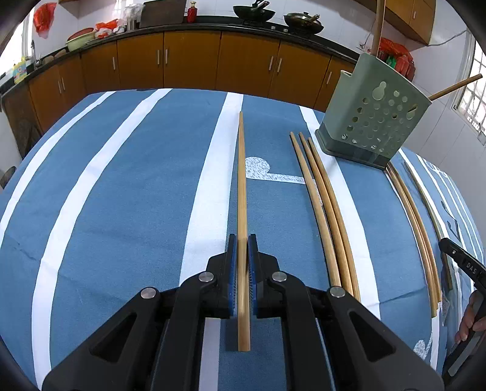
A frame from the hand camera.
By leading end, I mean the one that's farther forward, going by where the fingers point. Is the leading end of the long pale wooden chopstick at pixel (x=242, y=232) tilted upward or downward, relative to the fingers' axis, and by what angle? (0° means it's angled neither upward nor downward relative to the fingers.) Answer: Up by 35°
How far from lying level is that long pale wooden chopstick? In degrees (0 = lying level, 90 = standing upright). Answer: 1°
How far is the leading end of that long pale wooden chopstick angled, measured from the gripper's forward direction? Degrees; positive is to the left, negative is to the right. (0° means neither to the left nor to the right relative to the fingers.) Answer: 1
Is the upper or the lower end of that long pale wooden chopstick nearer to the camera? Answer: Lower
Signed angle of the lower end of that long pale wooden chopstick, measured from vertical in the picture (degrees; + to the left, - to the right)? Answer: -1
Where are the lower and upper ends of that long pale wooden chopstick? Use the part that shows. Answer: (x=244, y=351) and (x=240, y=111)
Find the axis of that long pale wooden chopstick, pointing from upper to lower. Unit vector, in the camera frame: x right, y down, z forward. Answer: [0.01, 0.78, -0.63]
